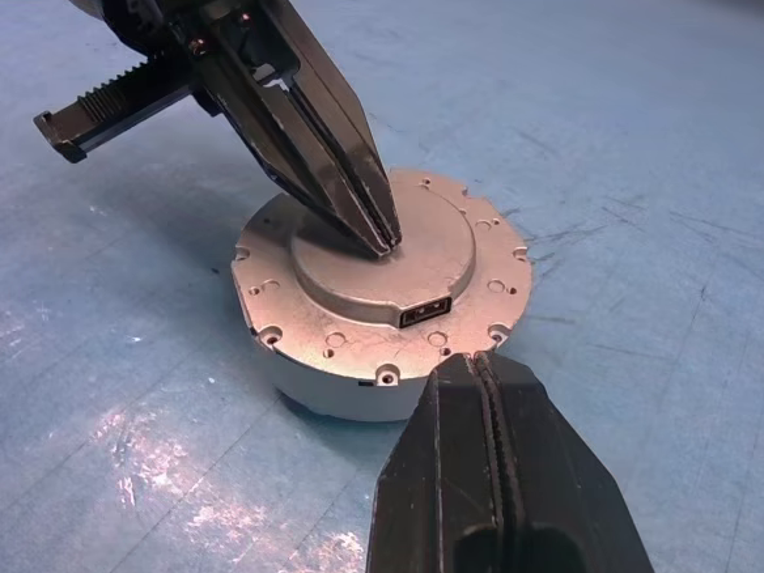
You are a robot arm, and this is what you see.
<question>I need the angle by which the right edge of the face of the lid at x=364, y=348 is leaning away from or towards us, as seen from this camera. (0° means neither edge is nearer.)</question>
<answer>0 deg</answer>
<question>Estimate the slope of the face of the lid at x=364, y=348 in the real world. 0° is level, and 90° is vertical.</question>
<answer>1 deg</answer>
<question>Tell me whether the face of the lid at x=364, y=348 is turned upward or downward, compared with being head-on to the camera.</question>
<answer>up</answer>
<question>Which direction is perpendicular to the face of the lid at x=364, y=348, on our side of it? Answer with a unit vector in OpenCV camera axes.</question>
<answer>(0.02, -0.65, -0.76)</answer>
